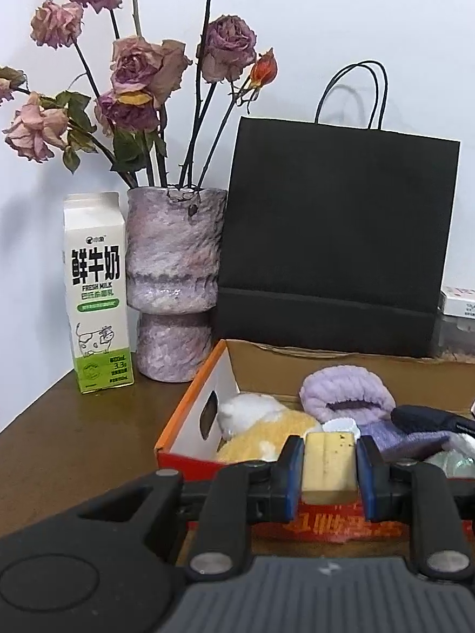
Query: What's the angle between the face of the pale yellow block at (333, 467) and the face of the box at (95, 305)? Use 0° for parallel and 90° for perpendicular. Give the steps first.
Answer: Normal (right, down, forward): x=-0.15, y=-0.80, z=-0.58
Other normal: x=0.46, y=0.25, z=-0.85
Result: 77°
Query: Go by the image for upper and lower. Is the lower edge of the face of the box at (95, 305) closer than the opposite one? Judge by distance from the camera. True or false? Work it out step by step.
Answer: Normal (right, down, forward): x=0.46, y=0.25, z=-0.85
Result: False
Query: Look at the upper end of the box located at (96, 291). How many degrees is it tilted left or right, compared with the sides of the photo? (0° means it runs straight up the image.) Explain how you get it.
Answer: Ends: upper (95, 192); lower (106, 389)
Result: Left by 3°
